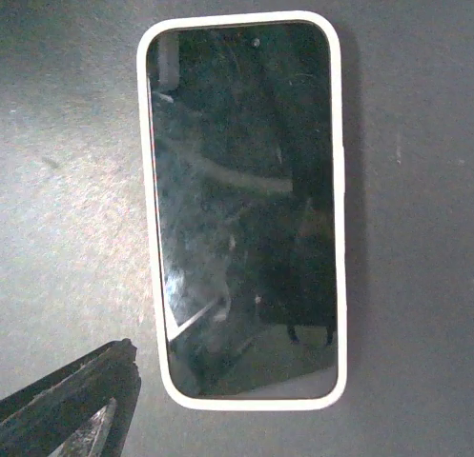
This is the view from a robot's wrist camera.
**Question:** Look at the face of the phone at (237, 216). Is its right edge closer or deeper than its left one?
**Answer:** closer

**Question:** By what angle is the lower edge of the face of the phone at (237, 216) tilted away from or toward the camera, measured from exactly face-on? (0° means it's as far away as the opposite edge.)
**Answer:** 3° away from the camera

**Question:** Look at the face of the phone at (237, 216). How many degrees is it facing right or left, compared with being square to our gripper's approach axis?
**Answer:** 1° left

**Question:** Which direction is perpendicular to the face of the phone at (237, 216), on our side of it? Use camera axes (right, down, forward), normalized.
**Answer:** x=-0.20, y=0.09, z=-0.97

